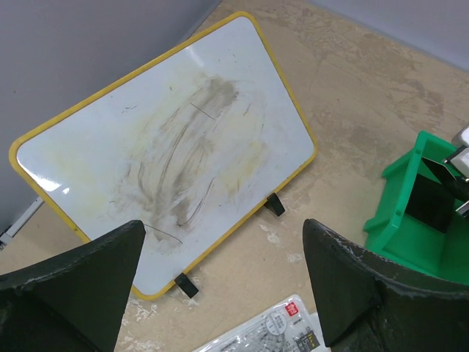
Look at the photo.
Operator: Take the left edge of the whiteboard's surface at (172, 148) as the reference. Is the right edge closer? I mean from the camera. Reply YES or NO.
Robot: NO
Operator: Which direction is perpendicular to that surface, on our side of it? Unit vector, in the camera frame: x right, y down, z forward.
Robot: x=0.44, y=0.09, z=-0.89
